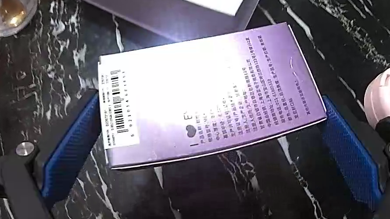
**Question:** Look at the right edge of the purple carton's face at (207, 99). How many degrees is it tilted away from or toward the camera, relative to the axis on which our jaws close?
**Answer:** away by 1°

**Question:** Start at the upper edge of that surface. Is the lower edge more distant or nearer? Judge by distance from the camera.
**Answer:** nearer

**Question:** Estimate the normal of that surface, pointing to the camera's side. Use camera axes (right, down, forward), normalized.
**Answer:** [-0.01, -0.25, -0.97]

